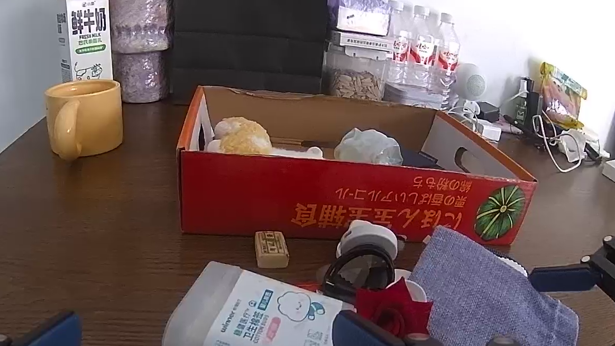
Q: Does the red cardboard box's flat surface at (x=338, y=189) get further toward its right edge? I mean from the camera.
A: Yes
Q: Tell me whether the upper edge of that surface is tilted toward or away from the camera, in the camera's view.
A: Toward
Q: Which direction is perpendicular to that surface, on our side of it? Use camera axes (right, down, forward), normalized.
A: [0.17, 0.46, -0.87]
